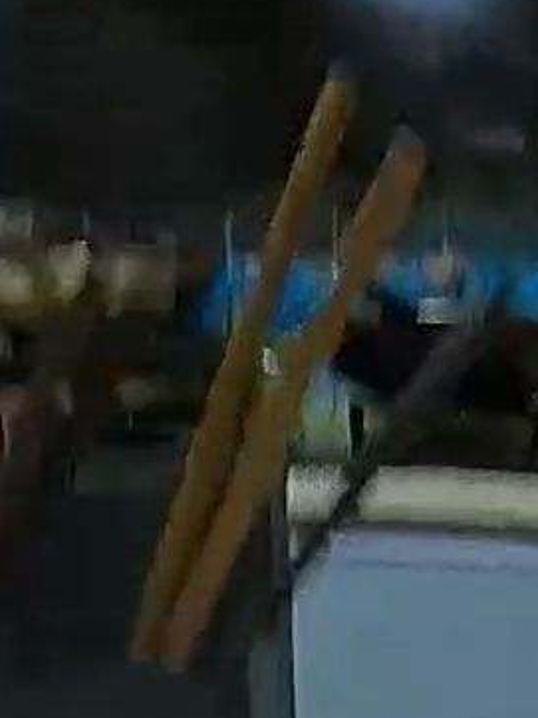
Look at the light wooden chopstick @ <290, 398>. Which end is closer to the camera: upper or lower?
the upper end
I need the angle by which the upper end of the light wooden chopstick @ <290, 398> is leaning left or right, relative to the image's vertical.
right by 25 degrees
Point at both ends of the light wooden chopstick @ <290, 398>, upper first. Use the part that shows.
<418, 137> and <167, 668>
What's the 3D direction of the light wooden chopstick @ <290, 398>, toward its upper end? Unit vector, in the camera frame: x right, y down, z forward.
(0.35, -0.82, -0.45)
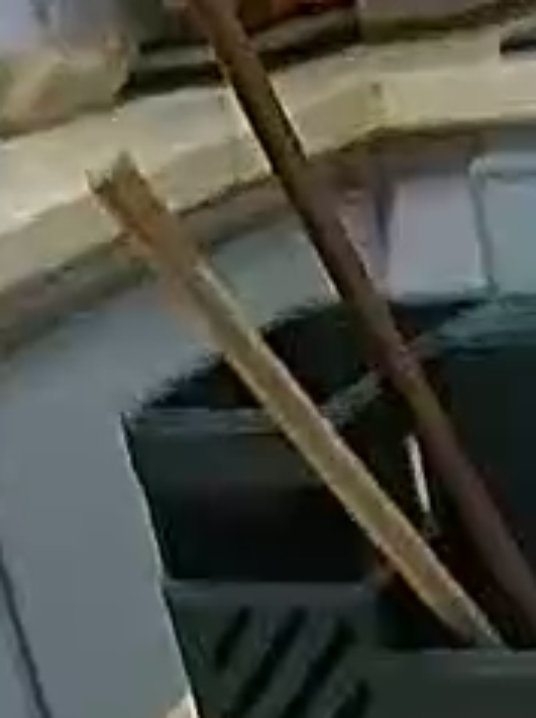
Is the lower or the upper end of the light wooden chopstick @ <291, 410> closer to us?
the upper end
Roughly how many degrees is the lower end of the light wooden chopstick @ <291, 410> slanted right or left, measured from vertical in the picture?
right by 39 degrees
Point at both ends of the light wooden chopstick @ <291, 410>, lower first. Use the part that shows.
<486, 648> and <104, 168>
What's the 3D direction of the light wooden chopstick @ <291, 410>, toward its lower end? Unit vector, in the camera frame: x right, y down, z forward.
(0.60, 0.73, 0.32)
